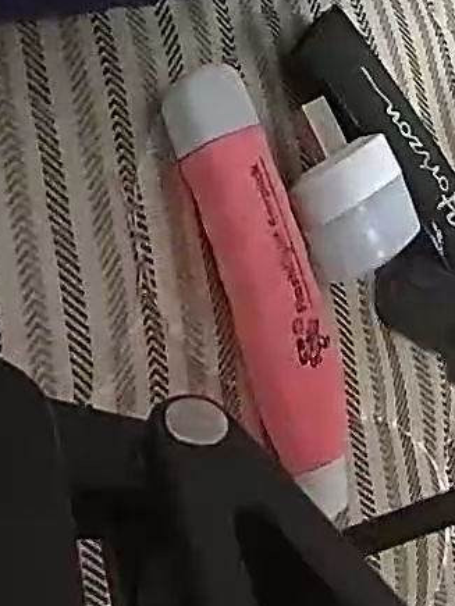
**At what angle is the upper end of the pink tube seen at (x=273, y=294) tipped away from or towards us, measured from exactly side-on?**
7 degrees towards

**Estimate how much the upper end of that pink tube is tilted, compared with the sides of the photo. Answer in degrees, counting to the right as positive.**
-17

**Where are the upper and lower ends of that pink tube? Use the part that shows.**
(x=191, y=73) and (x=330, y=519)

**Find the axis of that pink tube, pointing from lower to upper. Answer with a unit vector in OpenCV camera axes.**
x=-0.35, y=-0.93, z=-0.10

